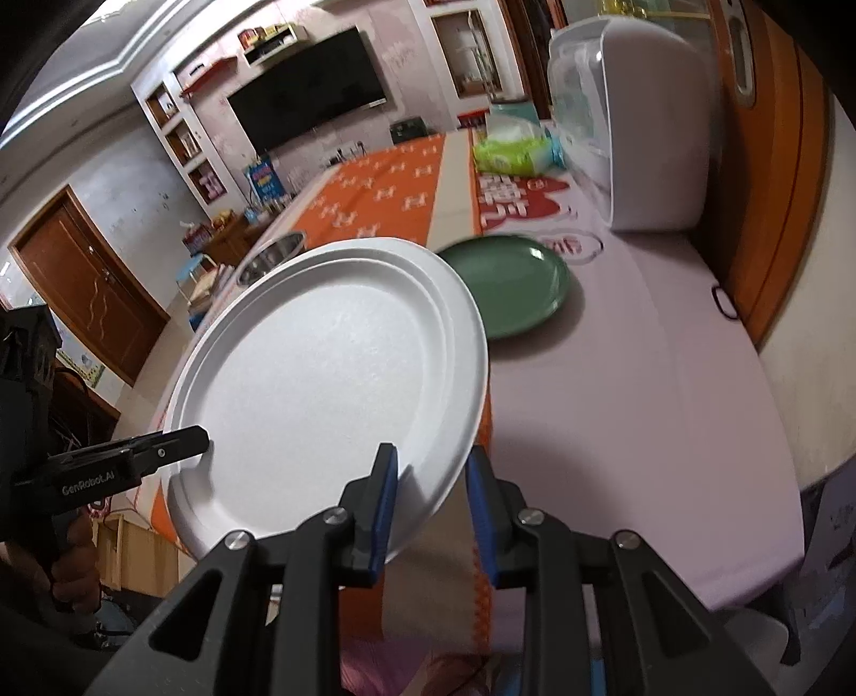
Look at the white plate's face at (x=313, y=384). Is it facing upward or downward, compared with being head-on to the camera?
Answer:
Upward.
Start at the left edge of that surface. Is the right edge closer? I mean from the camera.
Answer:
Yep.
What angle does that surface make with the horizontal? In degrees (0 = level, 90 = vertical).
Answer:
8 degrees.
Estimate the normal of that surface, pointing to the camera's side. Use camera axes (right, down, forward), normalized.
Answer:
(-0.31, -0.50, -0.81)
